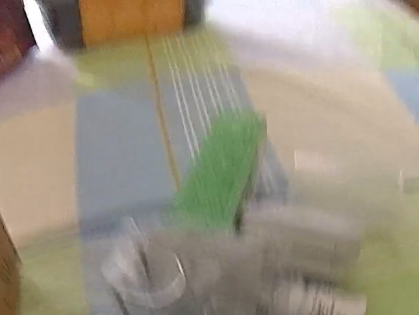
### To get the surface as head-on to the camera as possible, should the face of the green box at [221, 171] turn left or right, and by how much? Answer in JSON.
{"turn": "left", "degrees": 5}

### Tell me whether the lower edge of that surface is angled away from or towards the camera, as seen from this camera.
towards

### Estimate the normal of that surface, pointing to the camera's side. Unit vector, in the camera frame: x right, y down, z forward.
x=0.04, y=-0.77, z=-0.63

